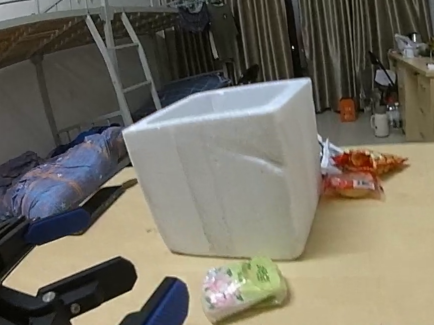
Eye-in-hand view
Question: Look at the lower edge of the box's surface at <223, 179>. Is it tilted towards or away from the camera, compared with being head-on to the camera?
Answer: away

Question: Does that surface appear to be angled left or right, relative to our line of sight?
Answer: left

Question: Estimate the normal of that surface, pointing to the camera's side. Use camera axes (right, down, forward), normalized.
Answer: x=-0.41, y=0.42, z=-0.81

